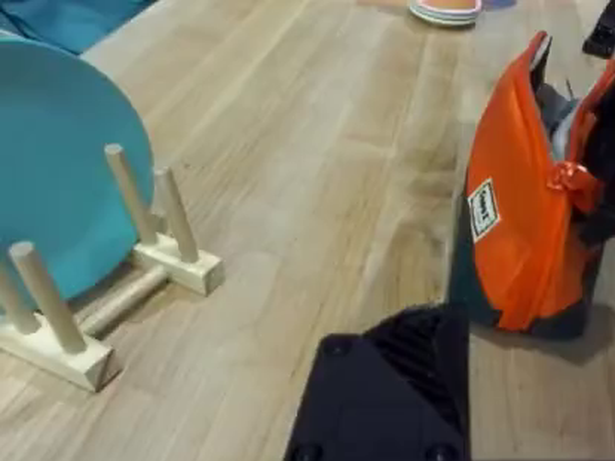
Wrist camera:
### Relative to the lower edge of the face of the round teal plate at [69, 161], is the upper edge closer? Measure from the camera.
Yes.

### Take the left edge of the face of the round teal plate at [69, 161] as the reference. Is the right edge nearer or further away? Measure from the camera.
Further away.

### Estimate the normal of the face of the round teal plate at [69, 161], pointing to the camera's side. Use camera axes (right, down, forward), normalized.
x=0.76, y=0.27, z=-0.59

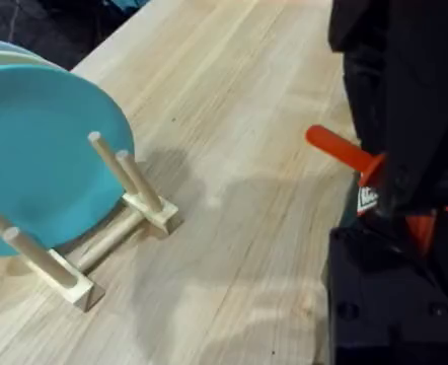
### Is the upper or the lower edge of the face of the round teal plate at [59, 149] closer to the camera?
The upper edge.

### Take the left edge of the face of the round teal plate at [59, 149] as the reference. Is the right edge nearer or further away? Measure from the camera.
Further away.

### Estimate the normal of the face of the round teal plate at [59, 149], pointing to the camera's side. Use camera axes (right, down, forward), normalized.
x=0.63, y=0.40, z=-0.67

